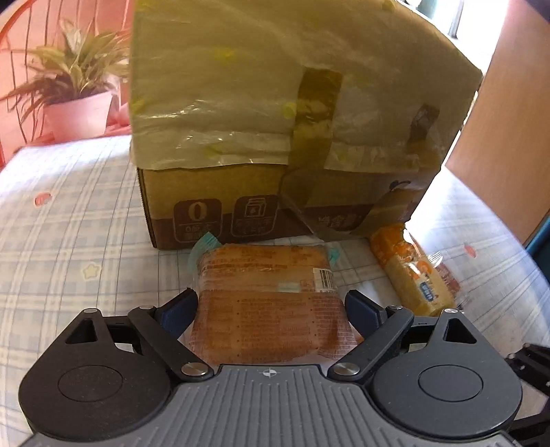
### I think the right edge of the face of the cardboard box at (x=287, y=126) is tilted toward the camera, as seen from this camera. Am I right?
No.

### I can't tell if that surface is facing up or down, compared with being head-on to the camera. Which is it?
Down.

